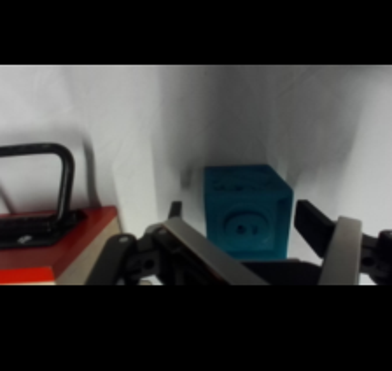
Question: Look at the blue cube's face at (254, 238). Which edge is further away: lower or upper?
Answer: The lower edge

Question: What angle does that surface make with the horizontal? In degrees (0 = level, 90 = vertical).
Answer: 2°

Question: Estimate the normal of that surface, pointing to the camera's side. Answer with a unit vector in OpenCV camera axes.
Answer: (-0.02, 0.36, -0.93)

